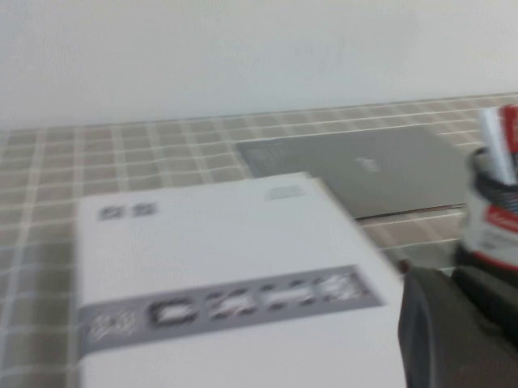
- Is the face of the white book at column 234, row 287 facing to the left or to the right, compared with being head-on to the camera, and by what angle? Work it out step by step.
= Normal (right, down, forward): [0.04, -0.87, -0.49]
Result: Right by 1 degree.
